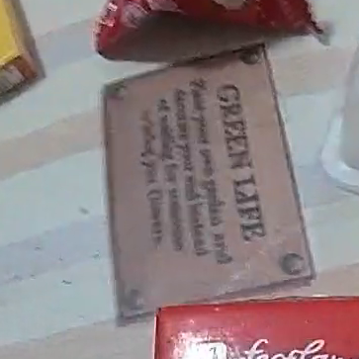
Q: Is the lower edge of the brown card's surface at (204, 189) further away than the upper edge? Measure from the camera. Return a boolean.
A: false
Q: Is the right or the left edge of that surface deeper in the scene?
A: the left edge
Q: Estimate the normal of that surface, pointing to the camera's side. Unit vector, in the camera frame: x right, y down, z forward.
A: [-0.28, -0.45, -0.85]
